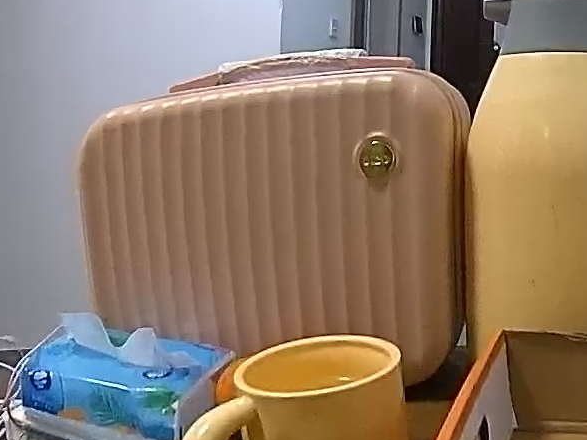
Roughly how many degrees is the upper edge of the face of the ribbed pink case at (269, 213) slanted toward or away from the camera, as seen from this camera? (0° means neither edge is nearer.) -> Toward the camera by 9 deg
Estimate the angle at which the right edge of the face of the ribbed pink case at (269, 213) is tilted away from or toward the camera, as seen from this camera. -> Toward the camera by 23 deg
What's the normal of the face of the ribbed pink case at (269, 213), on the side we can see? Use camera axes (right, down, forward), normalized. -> [-0.35, 0.15, -0.93]
